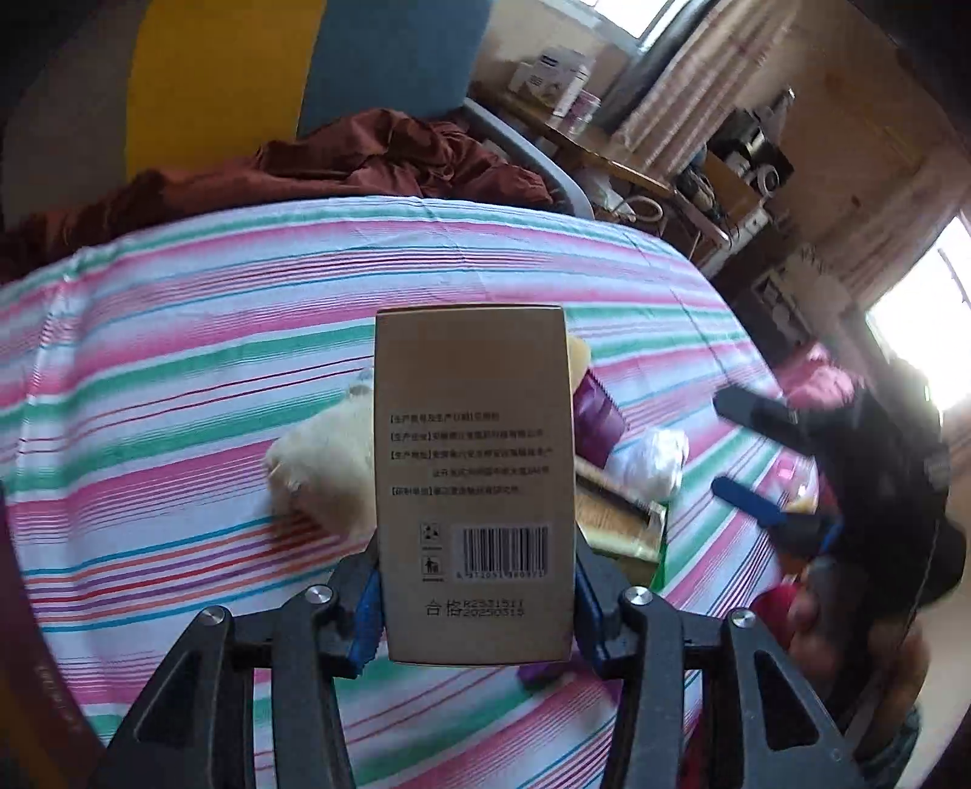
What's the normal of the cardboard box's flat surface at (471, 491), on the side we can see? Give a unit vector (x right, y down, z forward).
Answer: [0.00, -0.19, -0.98]
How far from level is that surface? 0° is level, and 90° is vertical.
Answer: 33 deg
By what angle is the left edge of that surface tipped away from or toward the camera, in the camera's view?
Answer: 2 deg away
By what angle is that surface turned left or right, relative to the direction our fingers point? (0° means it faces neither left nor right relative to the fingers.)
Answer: 2 deg left
